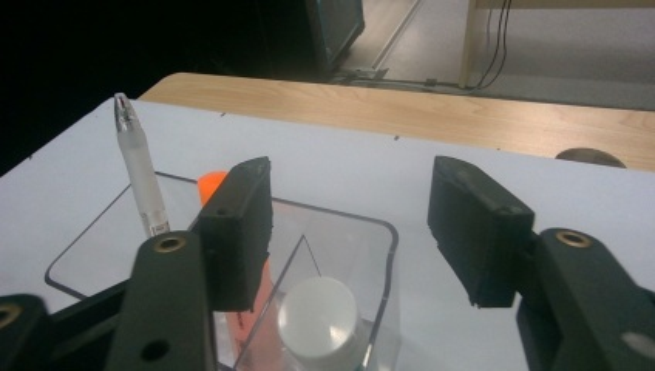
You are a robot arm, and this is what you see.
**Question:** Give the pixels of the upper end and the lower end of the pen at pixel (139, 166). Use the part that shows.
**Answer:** (118, 93) and (158, 234)

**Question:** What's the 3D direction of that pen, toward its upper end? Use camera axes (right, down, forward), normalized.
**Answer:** (-0.09, -0.94, -0.33)

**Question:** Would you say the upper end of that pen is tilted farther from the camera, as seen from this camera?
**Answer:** no

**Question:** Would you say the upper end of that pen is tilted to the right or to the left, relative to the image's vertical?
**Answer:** left

